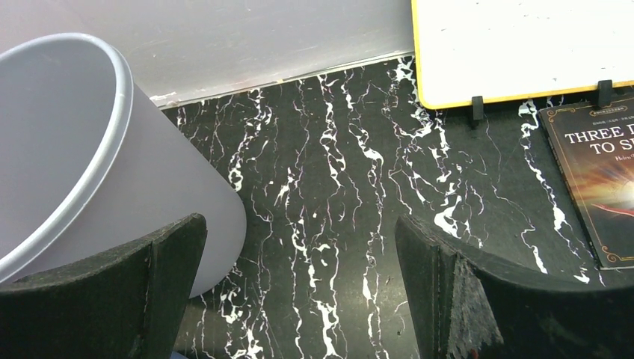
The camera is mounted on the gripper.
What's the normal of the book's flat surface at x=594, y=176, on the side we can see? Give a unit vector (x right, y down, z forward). (-0.27, -0.41, -0.87)
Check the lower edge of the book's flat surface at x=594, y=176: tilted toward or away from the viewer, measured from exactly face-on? Toward
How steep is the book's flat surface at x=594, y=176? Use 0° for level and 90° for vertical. 1°
